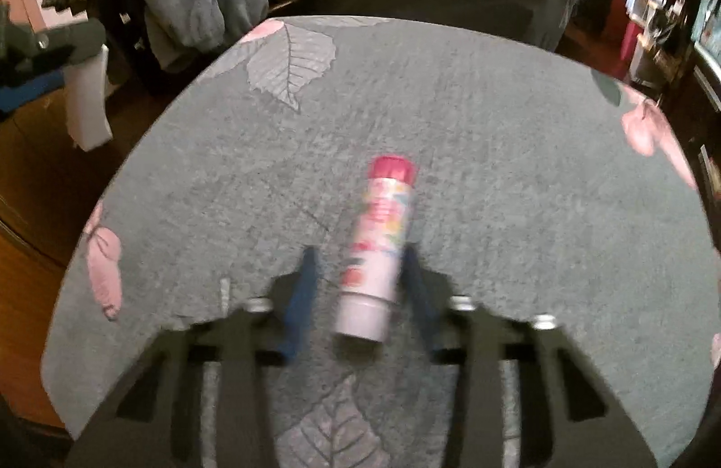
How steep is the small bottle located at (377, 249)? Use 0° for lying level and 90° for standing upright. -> 3°
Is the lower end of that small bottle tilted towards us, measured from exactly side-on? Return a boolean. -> True
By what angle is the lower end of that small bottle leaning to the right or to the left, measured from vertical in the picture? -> 13° to the left
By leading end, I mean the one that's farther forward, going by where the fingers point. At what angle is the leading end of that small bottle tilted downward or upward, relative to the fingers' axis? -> 44° upward
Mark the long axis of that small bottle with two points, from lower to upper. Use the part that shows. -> (356, 341) and (397, 156)
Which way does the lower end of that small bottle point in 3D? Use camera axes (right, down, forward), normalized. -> [-0.23, 0.91, -0.34]
